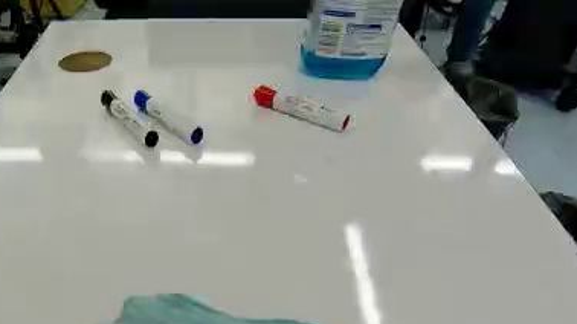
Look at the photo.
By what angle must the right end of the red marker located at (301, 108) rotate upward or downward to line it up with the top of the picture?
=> Turn it 18° upward
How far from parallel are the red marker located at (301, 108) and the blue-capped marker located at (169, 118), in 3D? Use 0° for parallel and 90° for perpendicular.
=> 12°
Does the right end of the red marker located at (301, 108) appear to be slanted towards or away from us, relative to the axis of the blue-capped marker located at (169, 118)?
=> Away from us
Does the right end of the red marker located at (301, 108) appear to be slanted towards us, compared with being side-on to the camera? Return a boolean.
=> True
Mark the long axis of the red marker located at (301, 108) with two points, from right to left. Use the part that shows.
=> (349, 124) and (253, 92)
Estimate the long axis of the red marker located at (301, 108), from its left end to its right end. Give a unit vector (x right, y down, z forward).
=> [0.85, 0.35, -0.39]
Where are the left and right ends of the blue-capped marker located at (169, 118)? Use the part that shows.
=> (134, 96) and (202, 139)
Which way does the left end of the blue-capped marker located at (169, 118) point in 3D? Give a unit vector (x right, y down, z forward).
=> [-0.73, -0.41, 0.54]
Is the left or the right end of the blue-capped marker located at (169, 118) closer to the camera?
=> The right end
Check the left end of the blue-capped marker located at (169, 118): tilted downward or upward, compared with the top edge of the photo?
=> Upward
